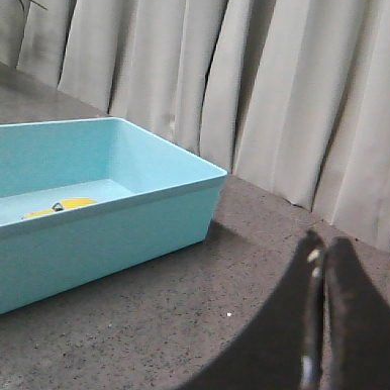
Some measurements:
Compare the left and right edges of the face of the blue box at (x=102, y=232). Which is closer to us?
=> the left edge
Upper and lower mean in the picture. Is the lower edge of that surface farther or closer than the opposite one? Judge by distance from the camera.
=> farther
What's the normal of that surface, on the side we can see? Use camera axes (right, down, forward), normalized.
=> (0.65, 0.47, -0.59)
